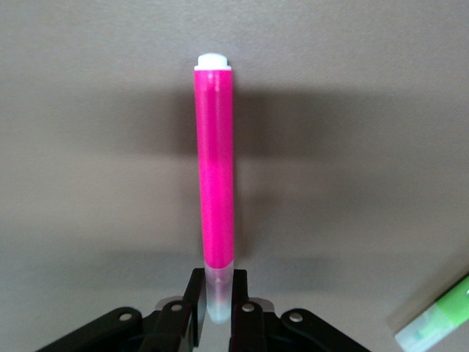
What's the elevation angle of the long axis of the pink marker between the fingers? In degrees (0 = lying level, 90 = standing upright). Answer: 4 deg
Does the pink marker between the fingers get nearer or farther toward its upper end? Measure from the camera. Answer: nearer
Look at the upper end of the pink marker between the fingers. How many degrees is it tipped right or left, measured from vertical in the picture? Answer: 1 deg left
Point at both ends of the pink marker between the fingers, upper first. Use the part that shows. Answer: (213, 53) and (220, 322)
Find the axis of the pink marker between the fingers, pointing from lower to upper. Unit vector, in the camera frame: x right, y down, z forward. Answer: x=0.00, y=-0.95, z=-0.32
